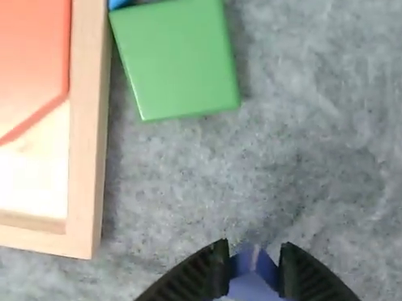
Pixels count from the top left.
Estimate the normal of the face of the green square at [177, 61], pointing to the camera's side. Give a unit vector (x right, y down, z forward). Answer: [-0.12, 0.25, -0.96]
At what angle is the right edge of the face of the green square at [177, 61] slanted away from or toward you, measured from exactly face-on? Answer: 10 deg toward
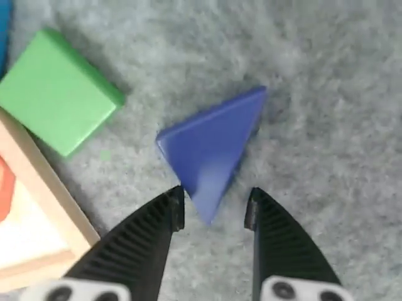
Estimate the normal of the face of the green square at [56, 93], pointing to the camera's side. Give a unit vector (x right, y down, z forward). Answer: [-0.04, 0.45, -0.89]
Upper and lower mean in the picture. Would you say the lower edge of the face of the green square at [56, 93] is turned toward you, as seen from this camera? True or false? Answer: False
